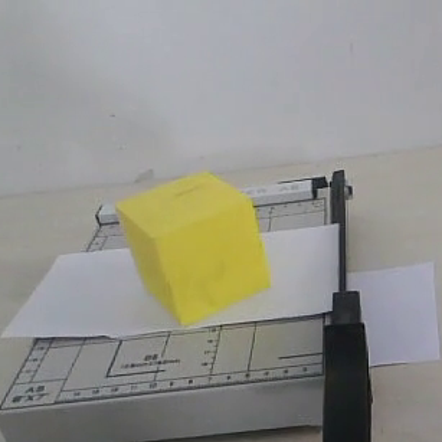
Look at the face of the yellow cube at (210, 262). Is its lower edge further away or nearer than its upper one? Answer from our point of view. further away
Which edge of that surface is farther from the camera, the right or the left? right
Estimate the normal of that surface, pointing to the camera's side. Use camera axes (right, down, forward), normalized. x=0.43, y=0.33, z=-0.84
